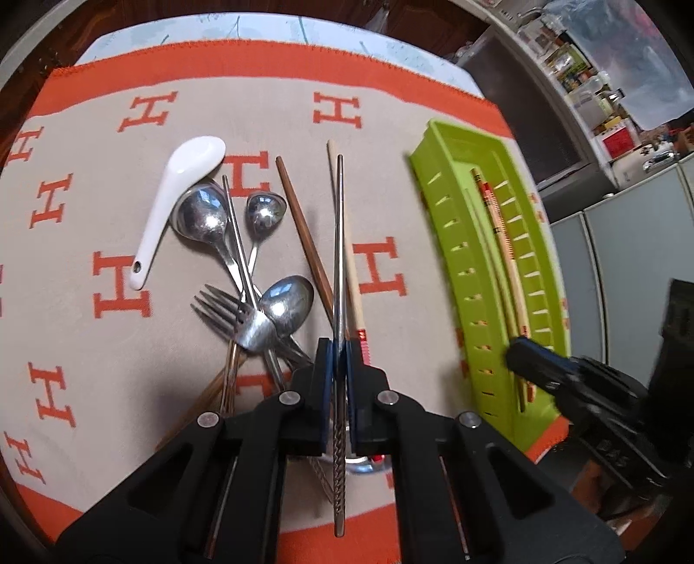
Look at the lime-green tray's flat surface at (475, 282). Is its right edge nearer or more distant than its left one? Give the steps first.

Normal (right, down, forward): (-0.93, 0.19, -0.32)
Result: nearer

